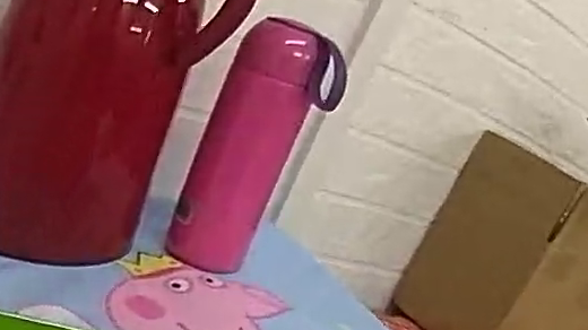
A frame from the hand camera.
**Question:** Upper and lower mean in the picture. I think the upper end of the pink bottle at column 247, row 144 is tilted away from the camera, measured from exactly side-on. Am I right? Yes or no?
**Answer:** No.

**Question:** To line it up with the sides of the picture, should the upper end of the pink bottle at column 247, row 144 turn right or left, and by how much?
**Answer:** Turn it 23 deg left.

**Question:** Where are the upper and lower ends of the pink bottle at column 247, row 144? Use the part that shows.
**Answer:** column 300, row 23 and column 198, row 268

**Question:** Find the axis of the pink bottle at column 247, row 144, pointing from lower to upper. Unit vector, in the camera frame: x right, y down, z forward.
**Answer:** [0.38, -0.90, -0.22]

